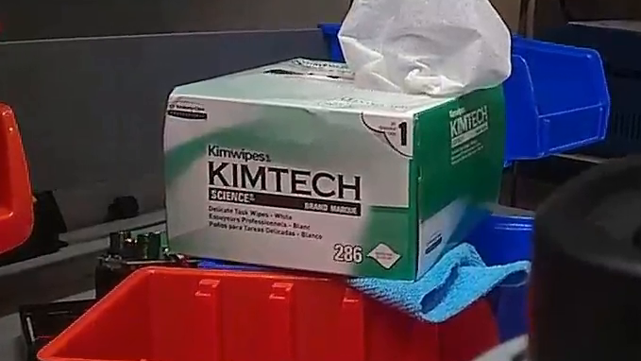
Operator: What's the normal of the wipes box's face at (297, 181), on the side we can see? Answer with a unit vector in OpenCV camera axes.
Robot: [-0.44, 0.25, -0.86]
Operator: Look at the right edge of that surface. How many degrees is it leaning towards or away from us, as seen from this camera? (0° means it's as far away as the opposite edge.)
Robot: towards by 28°
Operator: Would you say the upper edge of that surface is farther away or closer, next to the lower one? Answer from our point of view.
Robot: closer
